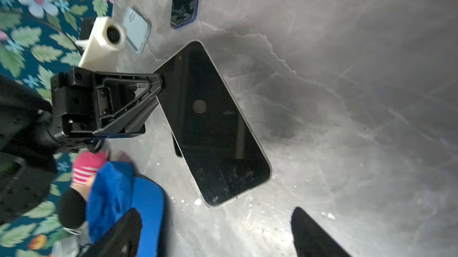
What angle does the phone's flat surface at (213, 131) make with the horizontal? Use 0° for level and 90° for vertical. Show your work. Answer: Normal (right, down, forward): [-0.24, -0.03, -0.97]
Up: [-0.56, -0.07, -0.83]
Result: 20 deg
